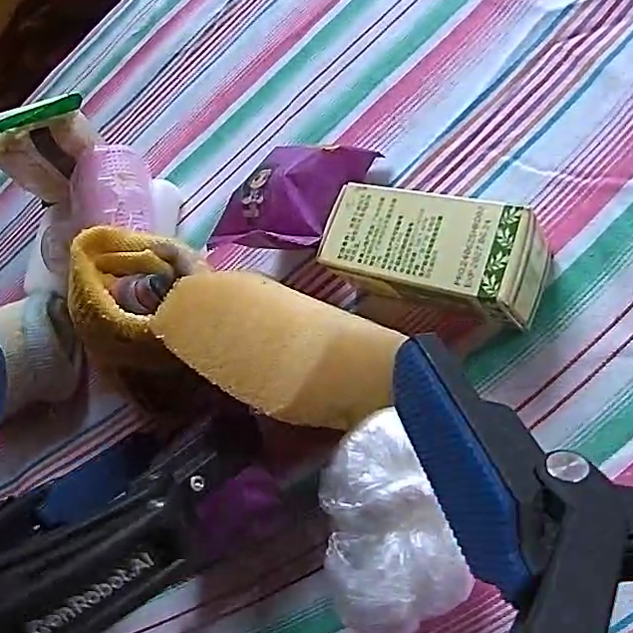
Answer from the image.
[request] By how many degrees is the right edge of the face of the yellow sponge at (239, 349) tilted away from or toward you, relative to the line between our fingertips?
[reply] 40° toward
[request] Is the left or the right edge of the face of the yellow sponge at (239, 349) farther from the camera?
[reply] Left
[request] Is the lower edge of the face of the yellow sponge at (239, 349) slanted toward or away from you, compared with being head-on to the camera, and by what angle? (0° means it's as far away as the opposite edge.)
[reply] 16° toward
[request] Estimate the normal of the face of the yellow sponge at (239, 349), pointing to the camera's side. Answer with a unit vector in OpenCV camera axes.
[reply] x=-0.50, y=-0.25, z=-0.83
